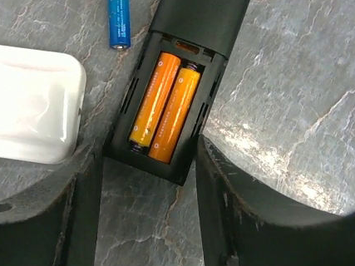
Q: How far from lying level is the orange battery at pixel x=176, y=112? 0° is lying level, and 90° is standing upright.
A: 2 degrees
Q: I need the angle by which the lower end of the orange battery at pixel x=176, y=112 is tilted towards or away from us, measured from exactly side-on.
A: 5 degrees towards
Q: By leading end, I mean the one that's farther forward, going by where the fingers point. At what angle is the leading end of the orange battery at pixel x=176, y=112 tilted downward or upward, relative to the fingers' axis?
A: 36 degrees up
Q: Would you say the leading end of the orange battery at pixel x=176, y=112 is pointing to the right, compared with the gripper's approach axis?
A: yep
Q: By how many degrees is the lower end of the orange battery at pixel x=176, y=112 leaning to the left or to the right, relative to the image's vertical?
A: 20 degrees left
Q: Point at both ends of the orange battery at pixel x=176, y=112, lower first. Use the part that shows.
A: x=159, y=160 and x=193, y=65
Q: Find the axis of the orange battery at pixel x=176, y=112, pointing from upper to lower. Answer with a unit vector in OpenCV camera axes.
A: (-0.34, 0.94, -0.02)
